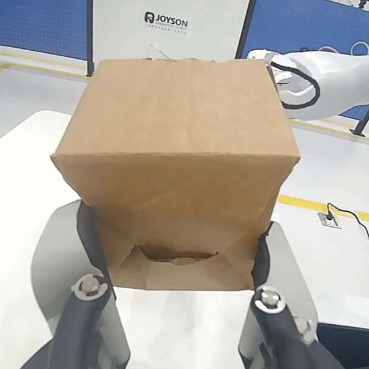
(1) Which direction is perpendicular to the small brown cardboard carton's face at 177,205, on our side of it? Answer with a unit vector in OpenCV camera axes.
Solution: (-0.04, 0.68, -0.73)
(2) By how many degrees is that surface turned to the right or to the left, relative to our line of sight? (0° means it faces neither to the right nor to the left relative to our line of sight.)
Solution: left by 5 degrees
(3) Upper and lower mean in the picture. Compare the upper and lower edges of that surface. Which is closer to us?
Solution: upper
